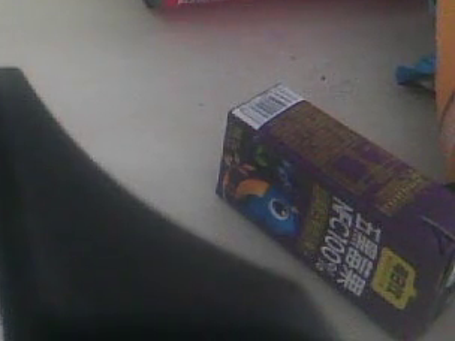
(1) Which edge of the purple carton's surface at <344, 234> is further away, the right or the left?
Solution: The left edge
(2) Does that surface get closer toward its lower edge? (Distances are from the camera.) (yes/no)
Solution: No
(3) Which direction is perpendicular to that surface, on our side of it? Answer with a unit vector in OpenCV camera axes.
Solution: (-0.67, 0.50, -0.55)
